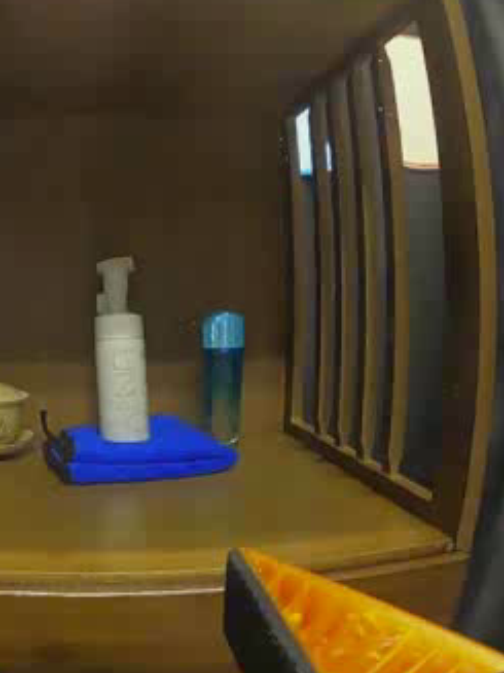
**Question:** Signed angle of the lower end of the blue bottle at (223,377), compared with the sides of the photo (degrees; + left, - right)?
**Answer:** 0

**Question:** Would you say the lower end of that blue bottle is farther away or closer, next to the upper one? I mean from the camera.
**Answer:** Farther away.

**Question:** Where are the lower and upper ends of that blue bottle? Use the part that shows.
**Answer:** (222,445) and (222,309)

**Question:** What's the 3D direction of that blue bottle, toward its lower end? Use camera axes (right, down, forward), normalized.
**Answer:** (0.00, 0.96, 0.27)

